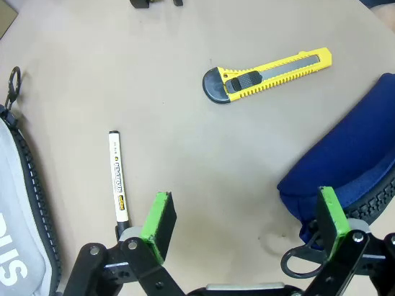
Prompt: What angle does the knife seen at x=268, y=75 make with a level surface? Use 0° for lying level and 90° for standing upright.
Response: 3 degrees

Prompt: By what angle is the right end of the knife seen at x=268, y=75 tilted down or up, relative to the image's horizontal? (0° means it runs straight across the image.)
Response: 17 degrees up

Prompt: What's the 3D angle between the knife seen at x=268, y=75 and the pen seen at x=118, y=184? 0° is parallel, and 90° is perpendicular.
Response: 75 degrees

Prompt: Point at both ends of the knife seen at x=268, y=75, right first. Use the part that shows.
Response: x=332, y=57 and x=204, y=95

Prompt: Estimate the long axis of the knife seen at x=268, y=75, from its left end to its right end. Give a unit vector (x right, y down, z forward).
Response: x=0.94, y=-0.34, z=0.06

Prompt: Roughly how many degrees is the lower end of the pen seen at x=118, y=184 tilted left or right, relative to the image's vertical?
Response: 6 degrees right

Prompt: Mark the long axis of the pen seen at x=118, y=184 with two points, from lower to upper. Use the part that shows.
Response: x=125, y=238 and x=114, y=130

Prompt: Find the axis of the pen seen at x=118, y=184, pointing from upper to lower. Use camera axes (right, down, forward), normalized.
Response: x=0.08, y=1.00, z=-0.05

